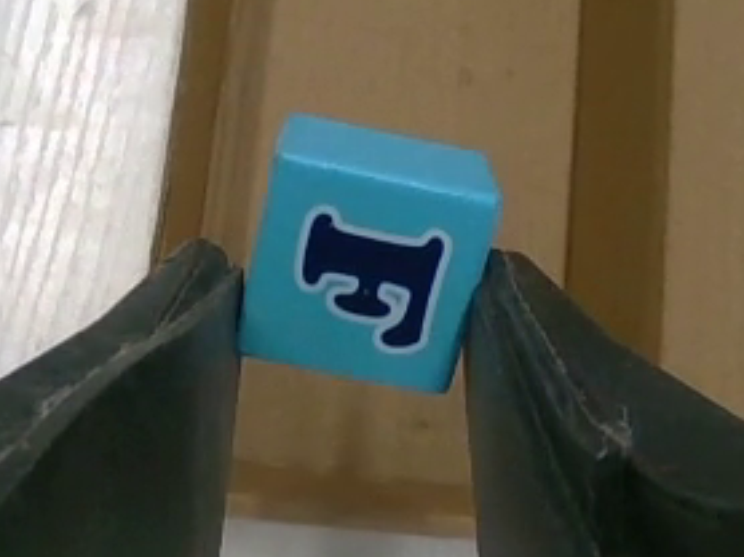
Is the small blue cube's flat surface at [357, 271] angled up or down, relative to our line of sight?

Down.

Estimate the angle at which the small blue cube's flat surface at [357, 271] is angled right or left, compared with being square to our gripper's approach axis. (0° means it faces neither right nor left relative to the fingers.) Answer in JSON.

{"direction": "left", "degrees": 4}

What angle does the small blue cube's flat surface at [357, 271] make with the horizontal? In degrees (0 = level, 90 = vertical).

30°.

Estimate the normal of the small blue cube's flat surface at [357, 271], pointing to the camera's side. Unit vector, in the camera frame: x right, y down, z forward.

(-0.05, 0.39, -0.92)

